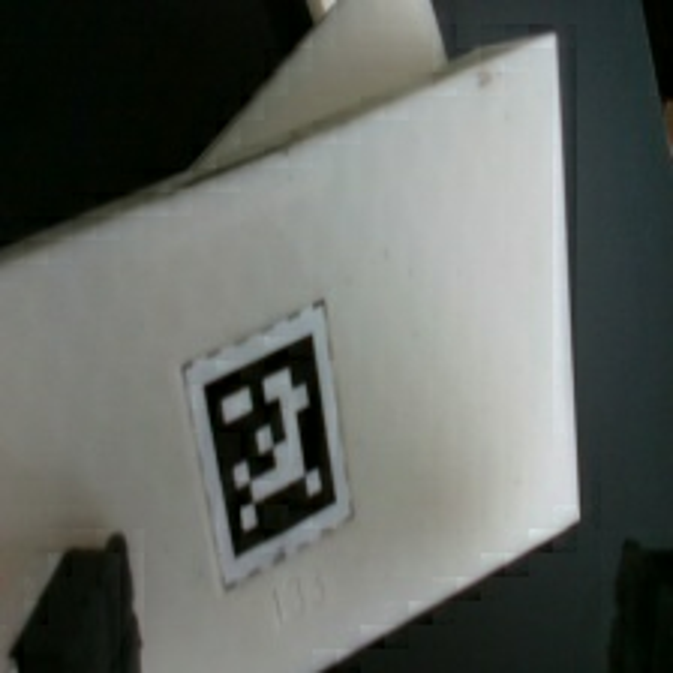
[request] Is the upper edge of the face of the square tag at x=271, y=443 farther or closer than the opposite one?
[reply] closer
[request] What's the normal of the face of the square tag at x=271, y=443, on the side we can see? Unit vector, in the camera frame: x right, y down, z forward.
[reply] x=0.18, y=0.21, z=-0.96
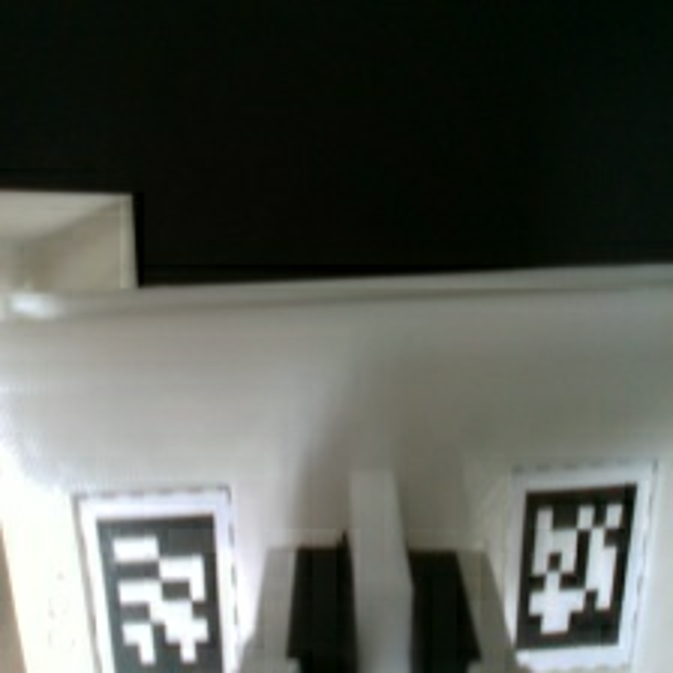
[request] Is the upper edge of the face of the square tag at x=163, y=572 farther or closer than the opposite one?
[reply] closer
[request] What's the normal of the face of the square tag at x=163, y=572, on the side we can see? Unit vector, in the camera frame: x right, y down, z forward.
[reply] x=0.01, y=0.31, z=-0.95
